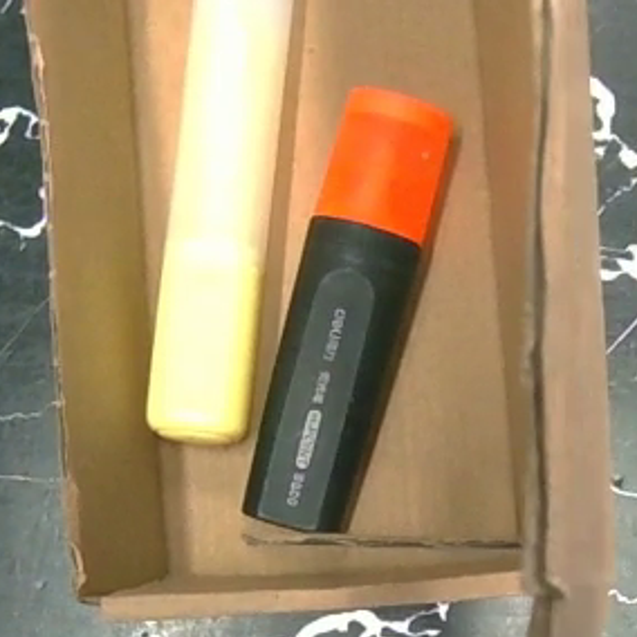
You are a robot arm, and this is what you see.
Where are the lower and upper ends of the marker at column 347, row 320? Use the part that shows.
column 293, row 528 and column 406, row 96

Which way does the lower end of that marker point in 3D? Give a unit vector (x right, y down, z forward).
(-0.26, 0.96, -0.12)

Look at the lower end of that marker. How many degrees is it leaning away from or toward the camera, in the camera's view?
7° toward

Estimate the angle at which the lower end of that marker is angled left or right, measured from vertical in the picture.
15° left

